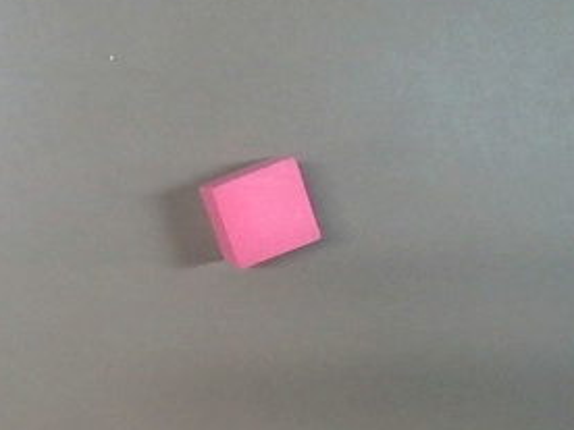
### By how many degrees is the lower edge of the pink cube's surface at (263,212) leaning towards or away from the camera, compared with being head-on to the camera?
3 degrees away from the camera

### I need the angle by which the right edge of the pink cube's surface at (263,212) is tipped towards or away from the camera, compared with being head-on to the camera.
12 degrees away from the camera

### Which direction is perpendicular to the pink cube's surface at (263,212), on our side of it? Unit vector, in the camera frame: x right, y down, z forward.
(0.23, 0.06, -0.97)

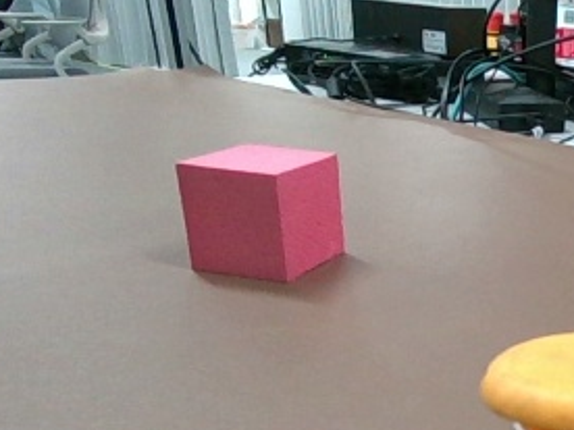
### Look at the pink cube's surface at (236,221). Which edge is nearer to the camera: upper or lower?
the upper edge

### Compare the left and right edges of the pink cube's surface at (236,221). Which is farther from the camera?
the left edge

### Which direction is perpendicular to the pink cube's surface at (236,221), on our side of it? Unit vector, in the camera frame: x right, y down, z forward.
(-0.55, 0.25, -0.80)

